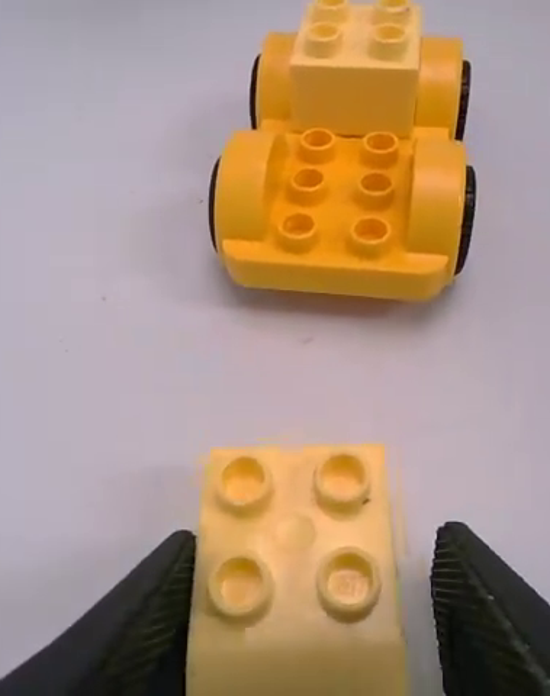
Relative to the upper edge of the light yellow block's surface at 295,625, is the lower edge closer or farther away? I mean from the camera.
closer
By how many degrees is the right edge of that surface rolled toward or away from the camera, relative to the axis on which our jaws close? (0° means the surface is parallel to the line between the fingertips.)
away by 1 degree
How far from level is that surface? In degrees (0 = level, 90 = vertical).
3 degrees
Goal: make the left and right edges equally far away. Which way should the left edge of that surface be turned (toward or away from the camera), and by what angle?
turn it toward the camera by 1 degree
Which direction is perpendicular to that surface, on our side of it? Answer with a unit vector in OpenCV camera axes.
[-0.04, -0.60, -0.80]
